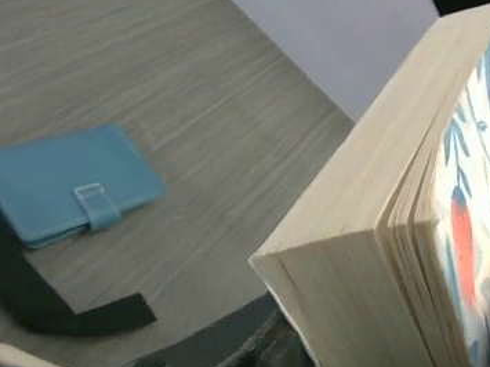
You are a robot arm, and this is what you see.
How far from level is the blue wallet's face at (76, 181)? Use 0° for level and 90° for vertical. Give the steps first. Normal (right, down, forward): [0.44, -0.53, -0.73]
Up: [0.46, -0.51, -0.73]
Result: 1°
